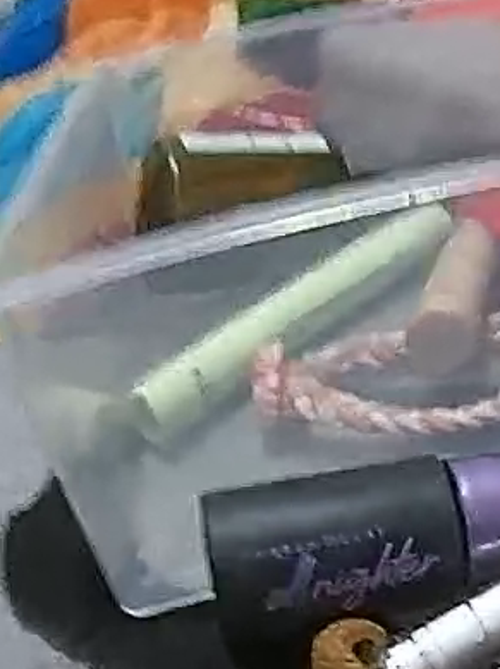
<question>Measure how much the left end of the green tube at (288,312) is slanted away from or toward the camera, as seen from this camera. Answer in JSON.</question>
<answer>{"direction": "away", "degrees": 14}</answer>
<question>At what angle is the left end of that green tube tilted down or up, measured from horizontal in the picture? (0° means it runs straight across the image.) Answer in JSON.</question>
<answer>{"direction": "down", "degrees": 33}</answer>
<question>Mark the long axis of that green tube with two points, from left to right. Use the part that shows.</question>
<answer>(134,421) and (449,213)</answer>
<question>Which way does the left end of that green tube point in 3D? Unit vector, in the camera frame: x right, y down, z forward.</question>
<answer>[-0.81, 0.51, 0.28]</answer>
